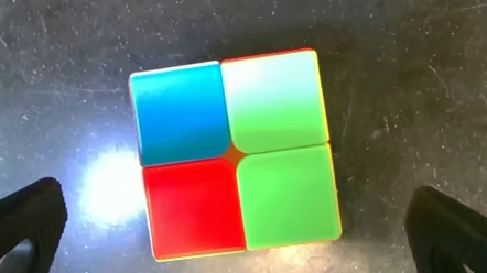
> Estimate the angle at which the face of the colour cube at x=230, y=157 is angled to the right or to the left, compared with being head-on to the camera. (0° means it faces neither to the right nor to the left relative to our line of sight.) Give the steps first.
Normal (right, down, forward): [-0.03, 0.14, -0.99]
Result: 4° left
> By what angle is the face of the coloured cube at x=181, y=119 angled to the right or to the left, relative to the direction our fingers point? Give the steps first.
Normal (right, down, forward): [-0.03, 0.14, -0.99]
Fingers: [0.00, -0.61, 0.79]
Result: 3° left
